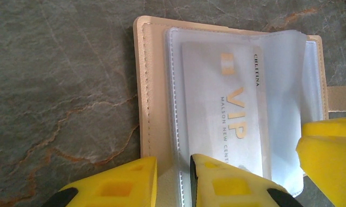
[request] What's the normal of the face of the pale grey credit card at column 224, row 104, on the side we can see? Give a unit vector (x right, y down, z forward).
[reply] (0.49, 0.01, -0.87)
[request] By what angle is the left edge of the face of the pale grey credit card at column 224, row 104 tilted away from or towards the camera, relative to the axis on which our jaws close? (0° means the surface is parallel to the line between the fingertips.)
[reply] towards by 30 degrees
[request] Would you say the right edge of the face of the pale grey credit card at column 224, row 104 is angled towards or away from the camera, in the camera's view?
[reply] away
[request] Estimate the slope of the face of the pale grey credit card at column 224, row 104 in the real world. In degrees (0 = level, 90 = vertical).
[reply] 2 degrees
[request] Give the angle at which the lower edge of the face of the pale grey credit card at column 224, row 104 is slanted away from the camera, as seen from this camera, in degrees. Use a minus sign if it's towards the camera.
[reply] 1
